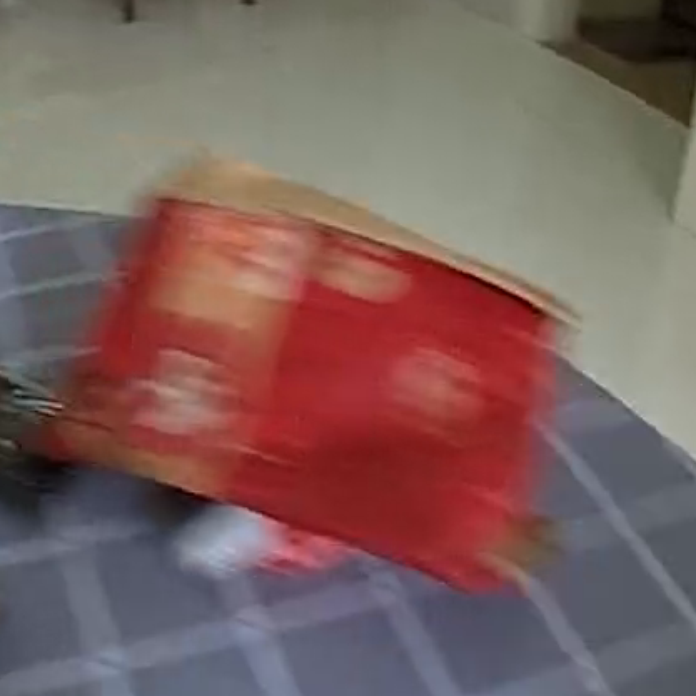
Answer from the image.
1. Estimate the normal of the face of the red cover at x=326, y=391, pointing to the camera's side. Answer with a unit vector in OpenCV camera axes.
[-0.05, -0.32, -0.95]
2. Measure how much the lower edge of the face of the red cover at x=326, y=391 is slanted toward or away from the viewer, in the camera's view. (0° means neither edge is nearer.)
16° toward the viewer
